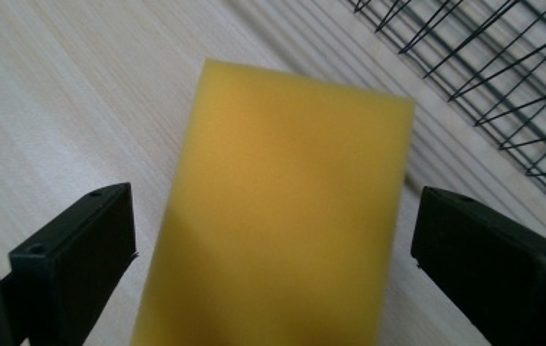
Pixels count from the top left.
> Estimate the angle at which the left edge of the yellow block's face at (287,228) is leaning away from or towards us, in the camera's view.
towards us by 5°
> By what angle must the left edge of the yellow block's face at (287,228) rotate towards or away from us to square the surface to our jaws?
turn it towards us by 3°
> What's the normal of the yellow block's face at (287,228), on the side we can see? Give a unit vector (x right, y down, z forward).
x=0.05, y=-0.11, z=-0.99
